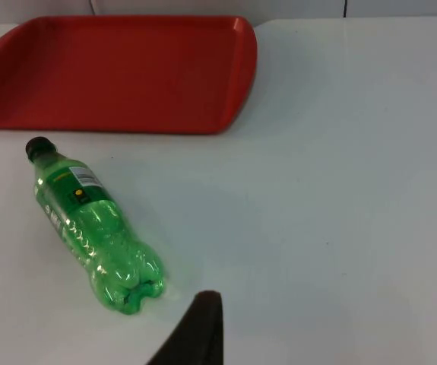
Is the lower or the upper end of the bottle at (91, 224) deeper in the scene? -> upper
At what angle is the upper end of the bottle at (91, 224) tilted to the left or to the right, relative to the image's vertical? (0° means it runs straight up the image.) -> 34° left
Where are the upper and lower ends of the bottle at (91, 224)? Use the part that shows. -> (33, 138) and (146, 305)
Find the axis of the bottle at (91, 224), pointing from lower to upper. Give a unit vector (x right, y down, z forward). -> (-0.58, -0.64, 0.51)
